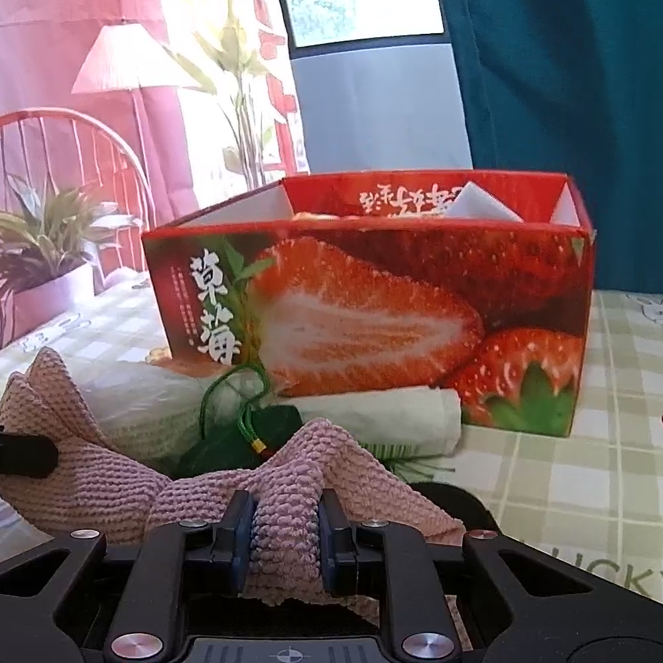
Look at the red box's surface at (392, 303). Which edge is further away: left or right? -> The left edge.
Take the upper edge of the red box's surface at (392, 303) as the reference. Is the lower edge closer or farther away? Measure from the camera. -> Farther away.
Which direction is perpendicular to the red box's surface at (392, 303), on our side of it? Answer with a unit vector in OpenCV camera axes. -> x=-0.40, y=0.42, z=-0.81
